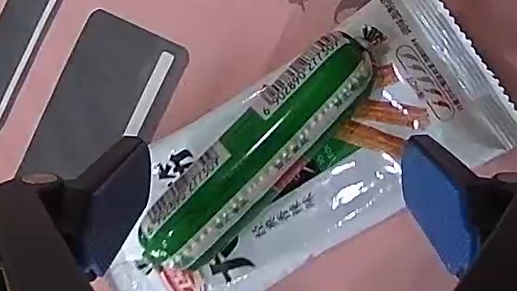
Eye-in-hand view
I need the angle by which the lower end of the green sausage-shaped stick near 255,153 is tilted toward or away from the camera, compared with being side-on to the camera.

3° away

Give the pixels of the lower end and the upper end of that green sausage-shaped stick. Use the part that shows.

149,260 and 359,43

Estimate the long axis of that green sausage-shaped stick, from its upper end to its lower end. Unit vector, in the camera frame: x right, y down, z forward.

(-0.69, 0.72, 0.04)

